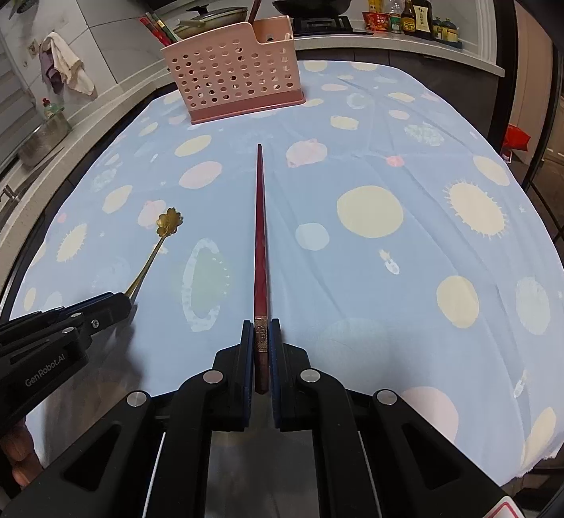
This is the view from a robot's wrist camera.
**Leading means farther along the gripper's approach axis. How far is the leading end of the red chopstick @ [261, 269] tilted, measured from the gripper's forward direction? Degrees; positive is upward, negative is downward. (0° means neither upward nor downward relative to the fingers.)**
38

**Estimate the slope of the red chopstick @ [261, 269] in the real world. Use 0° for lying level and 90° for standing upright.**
4 degrees

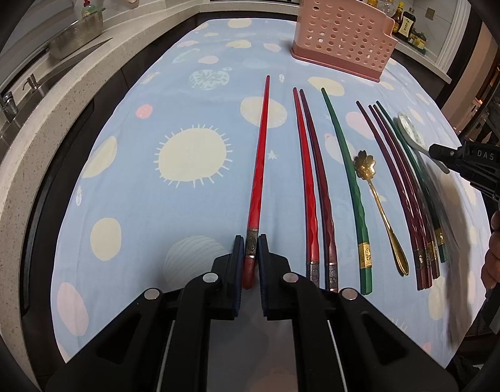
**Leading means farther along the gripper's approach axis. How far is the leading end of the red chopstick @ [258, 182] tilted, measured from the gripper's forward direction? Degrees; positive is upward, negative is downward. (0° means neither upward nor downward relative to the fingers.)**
47

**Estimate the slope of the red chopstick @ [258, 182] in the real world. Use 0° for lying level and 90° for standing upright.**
0 degrees

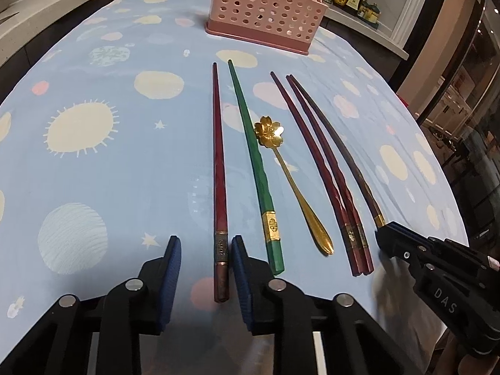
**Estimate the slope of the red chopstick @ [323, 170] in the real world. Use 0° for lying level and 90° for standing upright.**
1 degree

